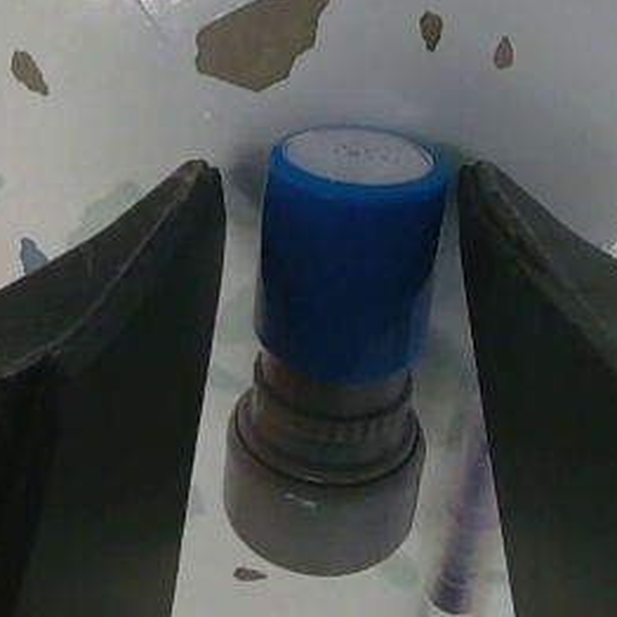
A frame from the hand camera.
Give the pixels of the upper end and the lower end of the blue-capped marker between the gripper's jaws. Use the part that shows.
<367, 129> and <311, 573>

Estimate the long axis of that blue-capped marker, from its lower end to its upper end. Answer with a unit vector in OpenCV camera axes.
(0.10, -0.87, -0.48)

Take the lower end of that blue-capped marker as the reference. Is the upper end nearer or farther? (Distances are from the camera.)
Nearer.

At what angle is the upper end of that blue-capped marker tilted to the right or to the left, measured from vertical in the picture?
Right by 7°.

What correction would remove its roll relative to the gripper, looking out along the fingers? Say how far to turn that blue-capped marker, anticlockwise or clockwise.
Turn it anticlockwise by 8°.

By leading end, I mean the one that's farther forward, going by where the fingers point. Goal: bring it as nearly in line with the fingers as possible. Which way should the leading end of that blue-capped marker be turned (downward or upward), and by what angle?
Turn it down by 53°.

